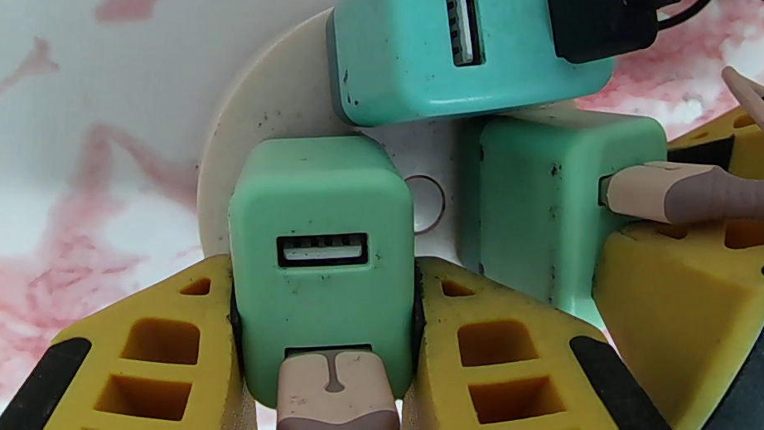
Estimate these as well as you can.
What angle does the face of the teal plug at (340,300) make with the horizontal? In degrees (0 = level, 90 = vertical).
6 degrees
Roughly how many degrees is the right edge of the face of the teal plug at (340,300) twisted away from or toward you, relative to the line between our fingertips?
Toward me by 1 degree
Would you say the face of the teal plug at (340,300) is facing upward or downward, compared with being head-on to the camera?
Downward
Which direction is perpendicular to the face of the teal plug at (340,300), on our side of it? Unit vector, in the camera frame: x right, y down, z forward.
x=0.13, y=0.22, z=-0.97
